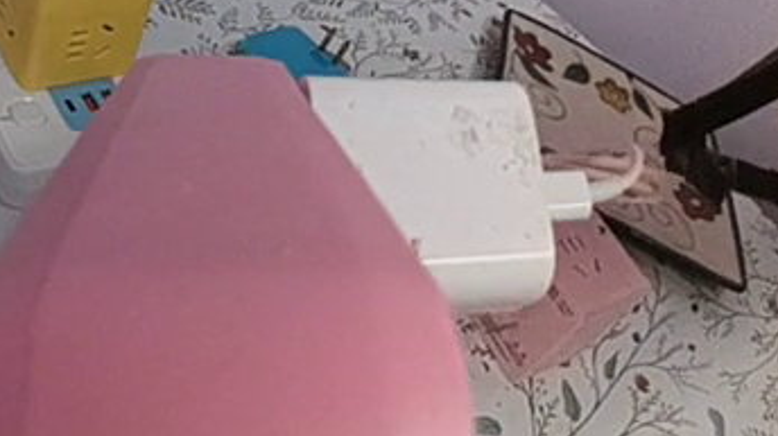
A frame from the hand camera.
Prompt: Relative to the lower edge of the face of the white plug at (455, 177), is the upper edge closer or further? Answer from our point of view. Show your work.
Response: Normal (right, down, forward): (0.30, -0.28, -0.91)
Result: further

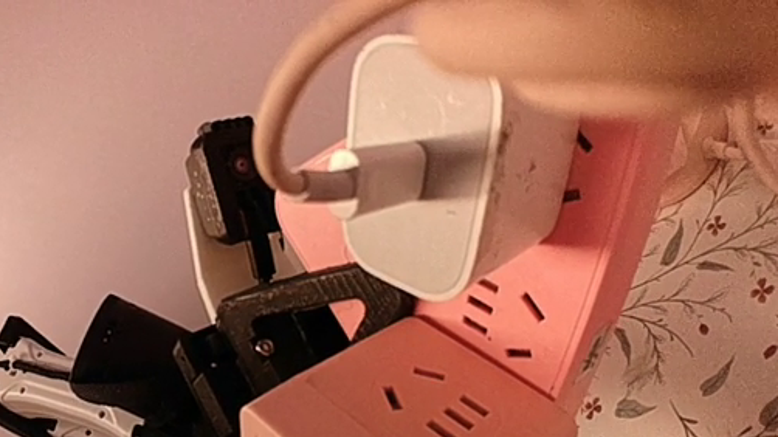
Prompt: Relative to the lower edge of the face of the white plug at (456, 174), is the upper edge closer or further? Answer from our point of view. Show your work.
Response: Normal (right, down, forward): (-0.53, 0.23, -0.82)
Result: closer

